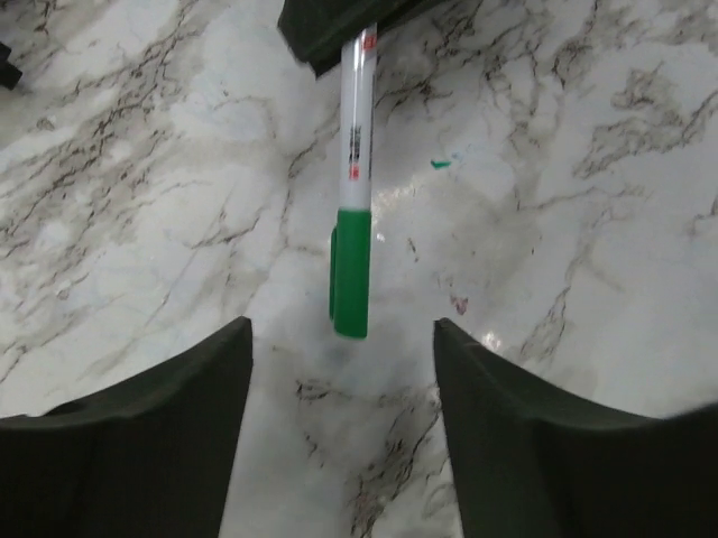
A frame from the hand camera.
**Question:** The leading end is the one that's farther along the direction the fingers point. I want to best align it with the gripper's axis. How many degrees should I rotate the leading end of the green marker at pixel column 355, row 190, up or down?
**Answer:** Turn it down by 48 degrees.

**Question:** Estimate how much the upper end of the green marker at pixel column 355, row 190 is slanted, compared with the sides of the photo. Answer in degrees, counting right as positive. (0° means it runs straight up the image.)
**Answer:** 1

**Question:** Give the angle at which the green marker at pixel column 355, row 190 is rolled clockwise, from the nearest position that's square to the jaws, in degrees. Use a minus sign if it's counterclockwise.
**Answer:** 2

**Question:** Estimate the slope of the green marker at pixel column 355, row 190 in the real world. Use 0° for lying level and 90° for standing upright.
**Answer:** 17 degrees.

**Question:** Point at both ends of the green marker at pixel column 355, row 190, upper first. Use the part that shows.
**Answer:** column 359, row 24 and column 351, row 338

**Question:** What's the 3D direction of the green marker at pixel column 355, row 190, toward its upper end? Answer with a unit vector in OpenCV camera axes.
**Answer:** (0.03, -0.99, -0.14)

